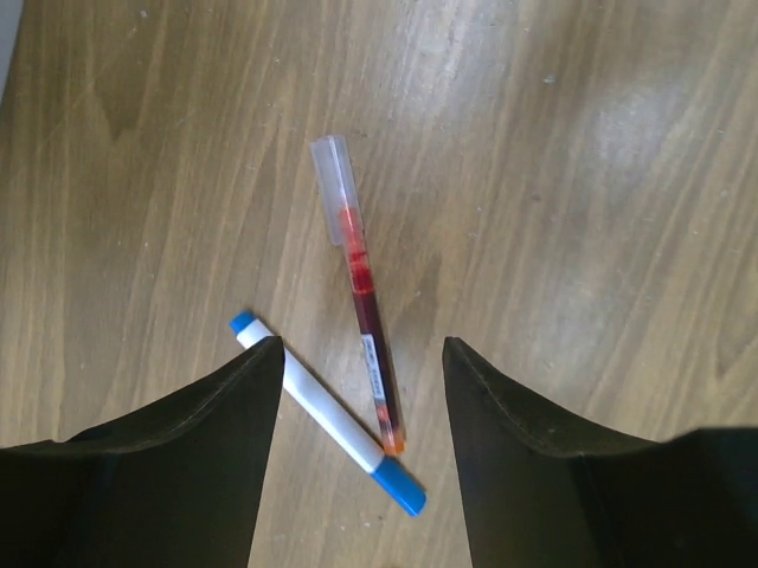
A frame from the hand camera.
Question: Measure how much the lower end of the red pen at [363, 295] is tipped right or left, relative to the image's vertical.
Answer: Right by 13 degrees

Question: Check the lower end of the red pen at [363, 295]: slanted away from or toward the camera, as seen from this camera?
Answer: Away from the camera

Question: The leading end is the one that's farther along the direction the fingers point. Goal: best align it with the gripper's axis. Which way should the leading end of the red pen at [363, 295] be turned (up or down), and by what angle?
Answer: Turn it down by 50 degrees

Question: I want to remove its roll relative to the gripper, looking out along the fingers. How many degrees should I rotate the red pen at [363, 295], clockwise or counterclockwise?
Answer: Turn it clockwise by 16 degrees

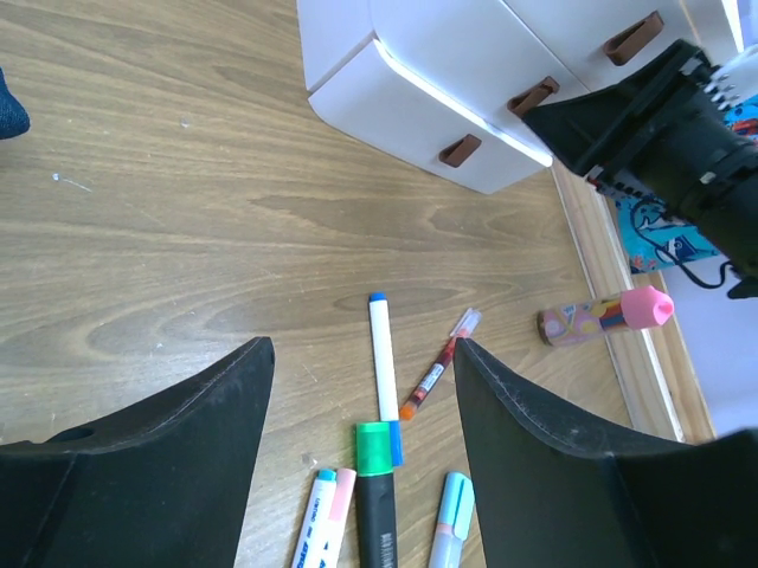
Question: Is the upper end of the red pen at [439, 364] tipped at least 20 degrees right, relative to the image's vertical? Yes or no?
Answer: Yes

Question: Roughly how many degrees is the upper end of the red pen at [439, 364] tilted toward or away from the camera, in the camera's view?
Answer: Away from the camera by 46 degrees

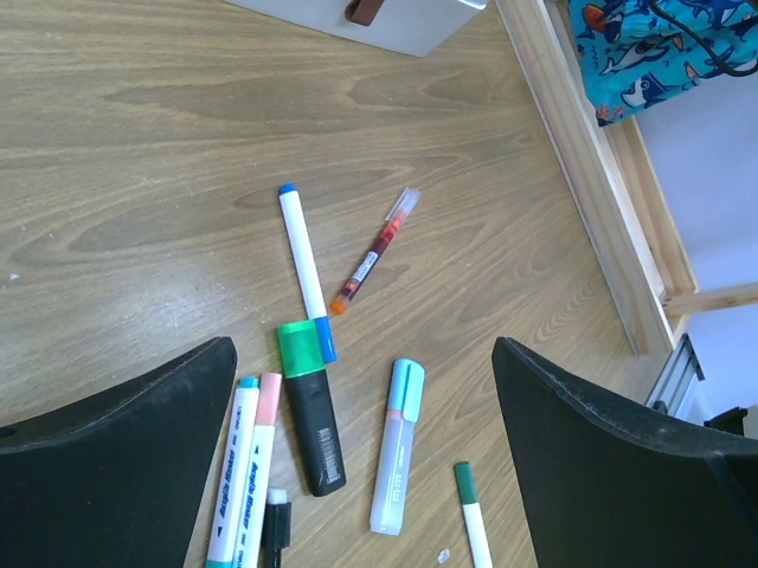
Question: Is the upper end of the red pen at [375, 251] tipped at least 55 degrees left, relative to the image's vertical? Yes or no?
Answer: No

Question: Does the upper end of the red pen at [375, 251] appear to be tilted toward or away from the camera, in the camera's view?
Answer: Away from the camera

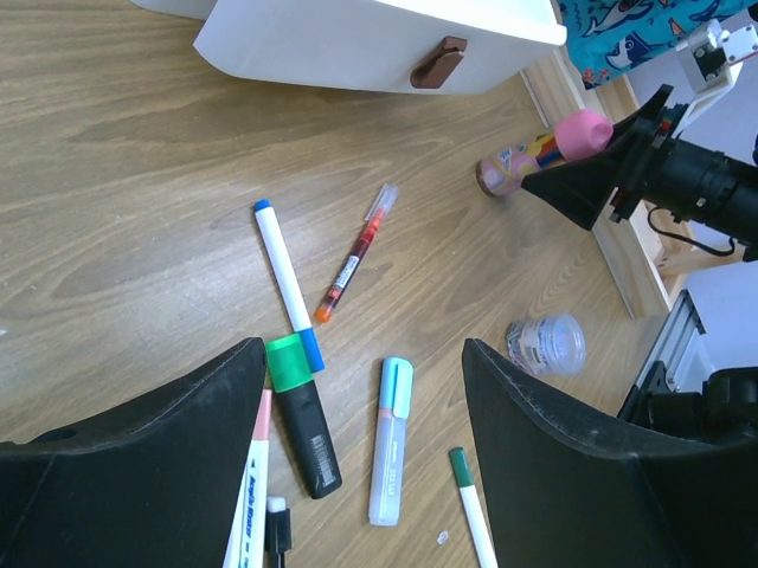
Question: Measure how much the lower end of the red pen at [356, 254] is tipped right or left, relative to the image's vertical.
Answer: Left by 28 degrees

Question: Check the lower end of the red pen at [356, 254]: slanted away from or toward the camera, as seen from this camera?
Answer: Toward the camera

